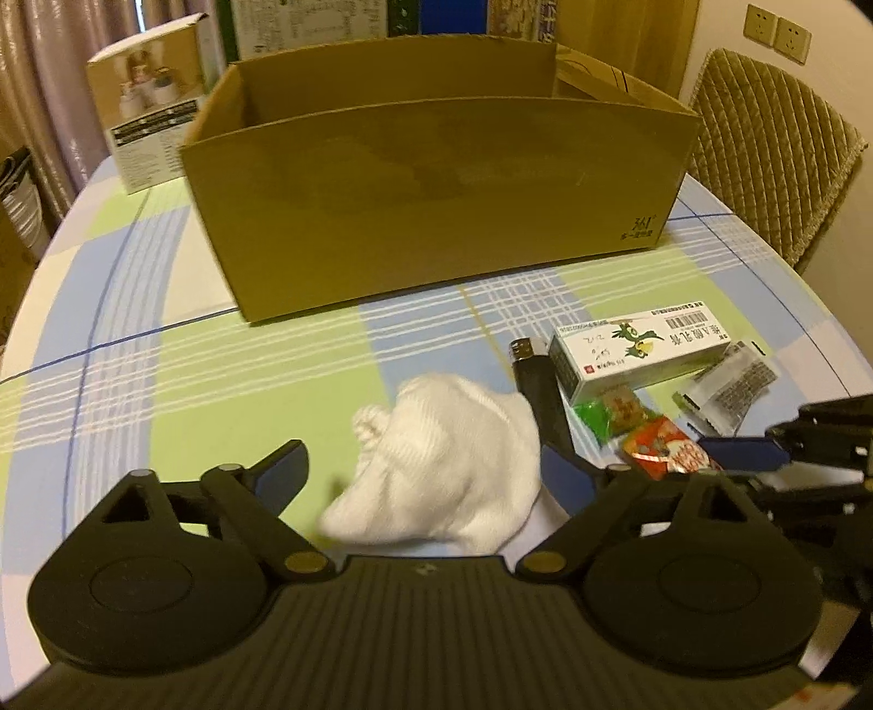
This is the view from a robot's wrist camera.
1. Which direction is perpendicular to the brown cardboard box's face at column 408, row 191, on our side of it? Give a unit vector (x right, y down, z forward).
[0.30, 0.79, -0.54]
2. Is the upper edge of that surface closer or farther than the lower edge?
closer
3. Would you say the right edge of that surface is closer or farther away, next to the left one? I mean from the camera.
farther away
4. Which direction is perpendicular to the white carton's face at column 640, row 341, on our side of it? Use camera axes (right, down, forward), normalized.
[0.02, -0.61, -0.79]
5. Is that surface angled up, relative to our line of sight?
yes
